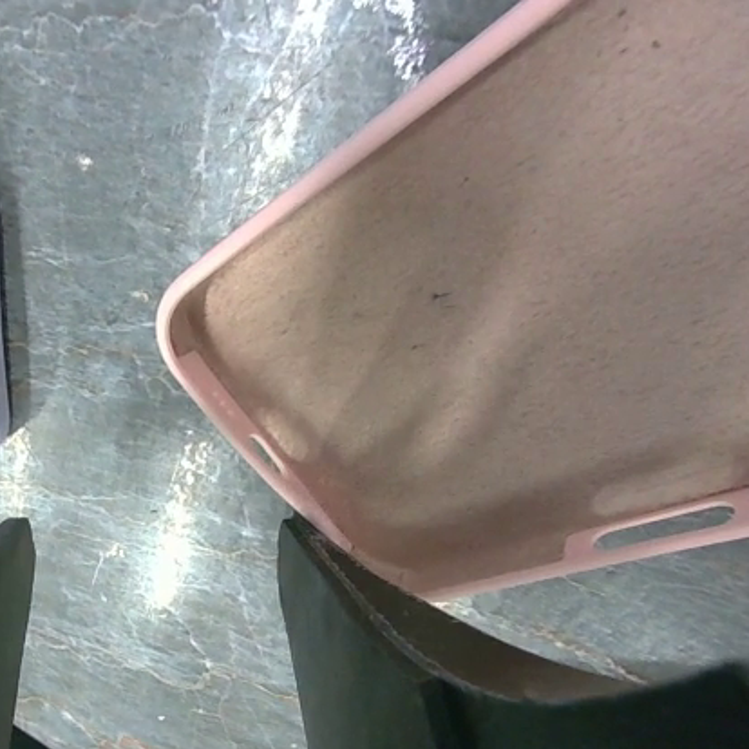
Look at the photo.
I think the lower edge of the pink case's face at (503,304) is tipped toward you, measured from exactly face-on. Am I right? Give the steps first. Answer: Normal (right, down, forward): [-0.19, 0.42, -0.89]
Result: No
